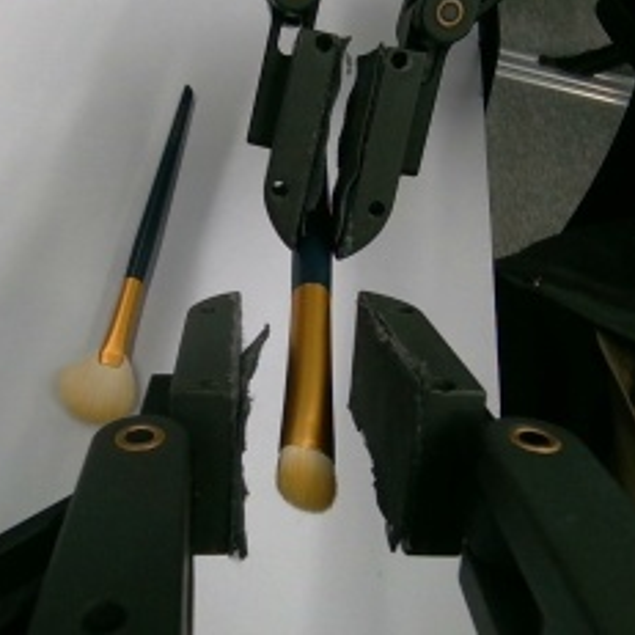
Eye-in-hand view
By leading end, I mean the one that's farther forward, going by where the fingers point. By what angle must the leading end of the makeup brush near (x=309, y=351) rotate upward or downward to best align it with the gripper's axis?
Turn it 29° downward.
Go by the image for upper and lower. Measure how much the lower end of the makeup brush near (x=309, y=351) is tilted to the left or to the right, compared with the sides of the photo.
2° to the left.
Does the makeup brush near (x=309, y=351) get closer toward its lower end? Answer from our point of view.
Yes.
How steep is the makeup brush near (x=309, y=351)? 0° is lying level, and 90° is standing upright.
16°.
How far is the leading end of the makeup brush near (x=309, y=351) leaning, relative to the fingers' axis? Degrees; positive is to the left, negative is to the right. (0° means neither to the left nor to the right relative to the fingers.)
-6
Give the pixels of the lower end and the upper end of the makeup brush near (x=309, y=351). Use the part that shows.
(x=305, y=510) and (x=313, y=199)
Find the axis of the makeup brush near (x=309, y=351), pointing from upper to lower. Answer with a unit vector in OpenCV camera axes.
x=-0.01, y=0.73, z=-0.68
